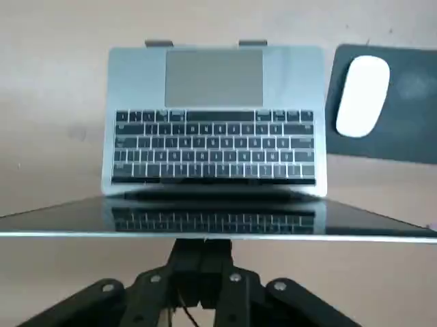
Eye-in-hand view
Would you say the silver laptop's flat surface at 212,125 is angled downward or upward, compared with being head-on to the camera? Upward
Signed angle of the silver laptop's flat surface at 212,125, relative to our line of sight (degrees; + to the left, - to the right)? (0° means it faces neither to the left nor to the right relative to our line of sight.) 5
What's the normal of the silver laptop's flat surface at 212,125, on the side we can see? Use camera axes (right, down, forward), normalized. x=-0.07, y=-0.08, z=-0.99
